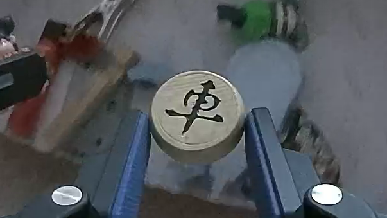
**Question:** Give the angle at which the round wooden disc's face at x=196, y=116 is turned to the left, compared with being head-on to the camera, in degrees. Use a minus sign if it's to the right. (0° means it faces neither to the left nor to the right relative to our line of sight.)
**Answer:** 6

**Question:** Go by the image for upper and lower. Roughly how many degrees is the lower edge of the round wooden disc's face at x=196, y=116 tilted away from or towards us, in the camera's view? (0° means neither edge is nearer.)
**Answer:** 28° towards.

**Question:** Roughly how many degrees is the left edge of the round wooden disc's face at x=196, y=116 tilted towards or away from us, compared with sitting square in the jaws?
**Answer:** 5° away.

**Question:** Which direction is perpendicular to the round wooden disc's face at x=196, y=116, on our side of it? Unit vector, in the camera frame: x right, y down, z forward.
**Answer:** [-0.10, -0.49, -0.87]

